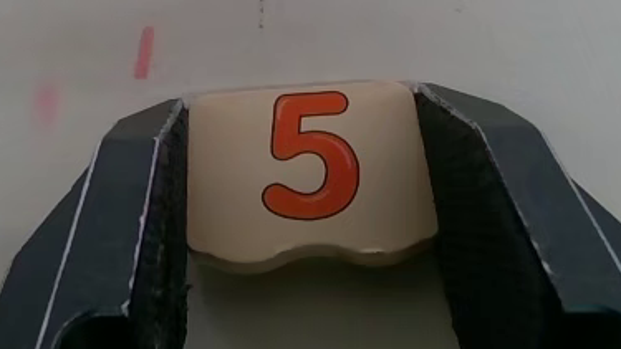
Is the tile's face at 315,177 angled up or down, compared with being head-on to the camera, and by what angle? 21° up
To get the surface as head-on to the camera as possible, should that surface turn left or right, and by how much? 0°
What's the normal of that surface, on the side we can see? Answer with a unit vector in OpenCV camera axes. x=-0.01, y=-0.36, z=-0.93
